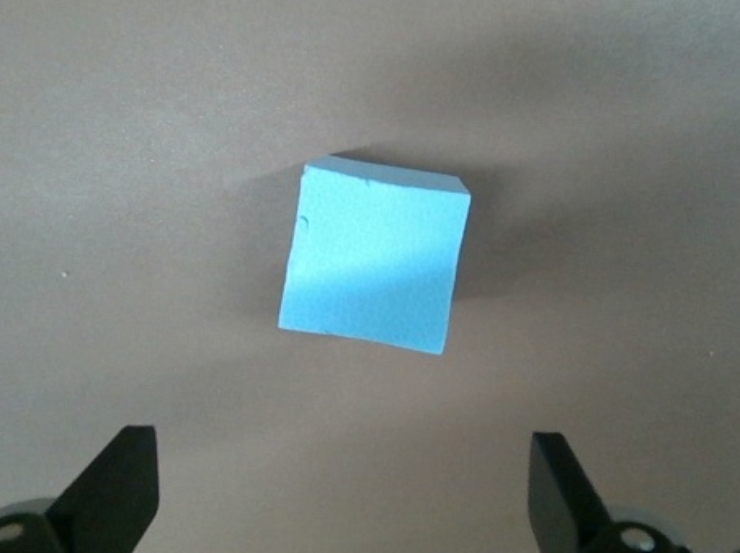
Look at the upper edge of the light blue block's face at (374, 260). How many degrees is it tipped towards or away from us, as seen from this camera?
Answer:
13 deg towards
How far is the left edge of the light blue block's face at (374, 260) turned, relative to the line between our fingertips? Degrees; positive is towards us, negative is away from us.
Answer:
-4
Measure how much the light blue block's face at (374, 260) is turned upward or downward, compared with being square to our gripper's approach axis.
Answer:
5 deg down
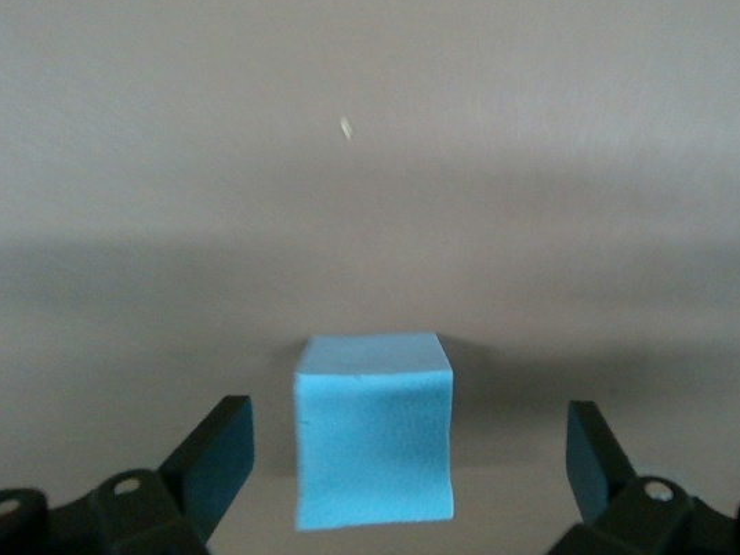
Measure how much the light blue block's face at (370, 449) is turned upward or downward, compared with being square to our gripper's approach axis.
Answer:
4 deg up
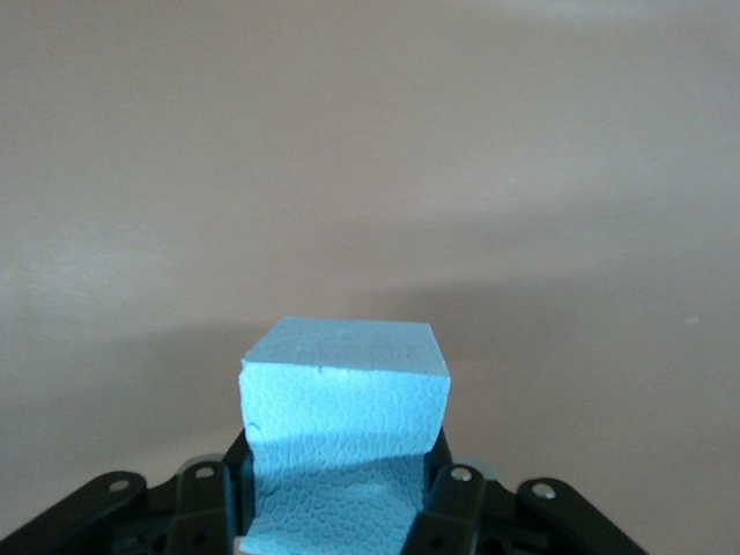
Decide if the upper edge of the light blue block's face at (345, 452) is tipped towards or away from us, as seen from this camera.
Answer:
towards
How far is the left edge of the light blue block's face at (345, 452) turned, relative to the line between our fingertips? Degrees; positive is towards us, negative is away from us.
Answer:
1
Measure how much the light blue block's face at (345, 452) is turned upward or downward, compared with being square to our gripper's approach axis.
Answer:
1 deg down
